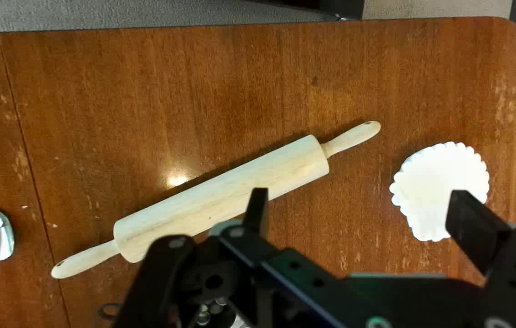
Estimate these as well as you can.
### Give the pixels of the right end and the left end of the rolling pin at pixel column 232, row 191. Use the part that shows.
column 380, row 125 and column 50, row 272

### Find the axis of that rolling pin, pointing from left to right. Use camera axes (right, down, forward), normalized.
(0.91, -0.40, 0.05)

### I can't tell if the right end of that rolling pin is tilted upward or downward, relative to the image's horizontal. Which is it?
up

